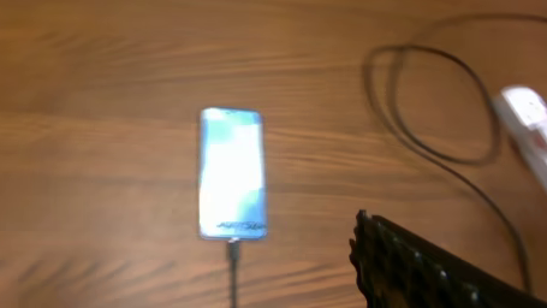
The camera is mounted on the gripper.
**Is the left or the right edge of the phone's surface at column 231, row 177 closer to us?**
Left.

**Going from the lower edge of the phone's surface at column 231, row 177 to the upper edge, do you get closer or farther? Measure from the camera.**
Farther.

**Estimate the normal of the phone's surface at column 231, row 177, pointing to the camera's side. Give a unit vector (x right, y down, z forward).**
[0.36, -0.28, -0.89]

